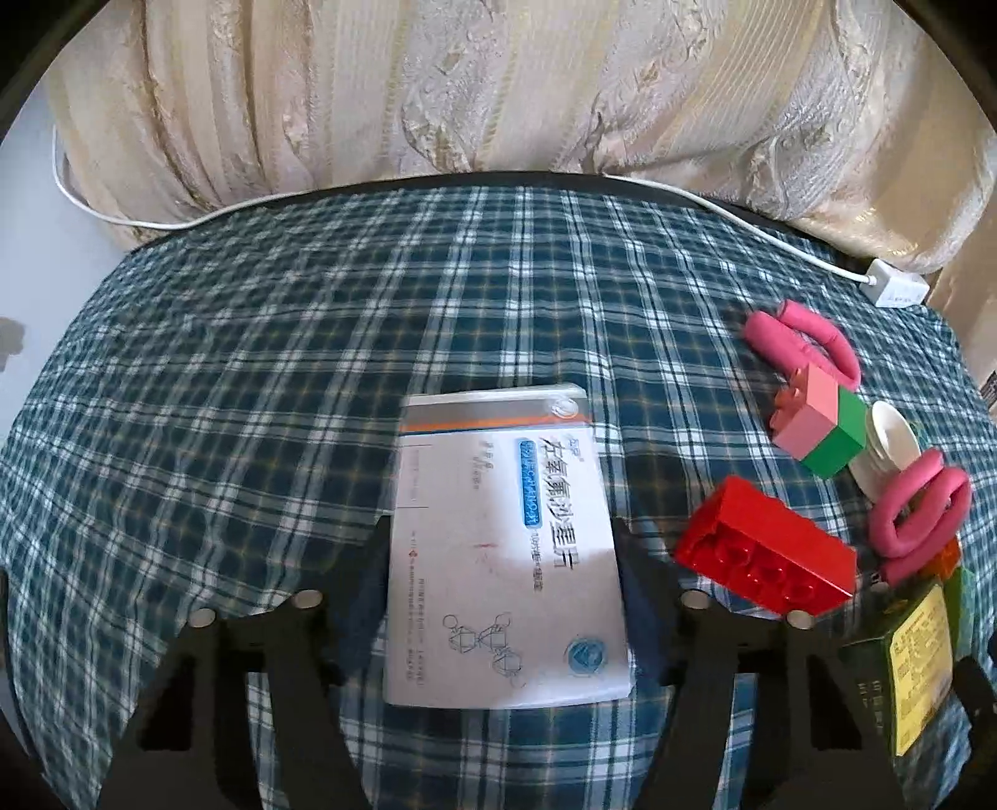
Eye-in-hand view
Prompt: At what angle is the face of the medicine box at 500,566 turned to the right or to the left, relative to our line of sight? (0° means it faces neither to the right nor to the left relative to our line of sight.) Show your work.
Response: Normal (right, down, forward): [-0.02, -0.62, -0.78]
Result: 1 deg to the left

